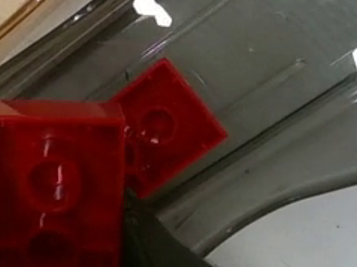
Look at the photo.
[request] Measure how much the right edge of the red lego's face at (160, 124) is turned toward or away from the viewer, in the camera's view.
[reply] toward by 2°
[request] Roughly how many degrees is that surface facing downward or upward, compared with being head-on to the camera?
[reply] down by 9°
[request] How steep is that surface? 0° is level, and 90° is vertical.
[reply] 4°
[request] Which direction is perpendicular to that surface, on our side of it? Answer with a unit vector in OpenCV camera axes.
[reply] (-0.01, 0.17, -0.98)
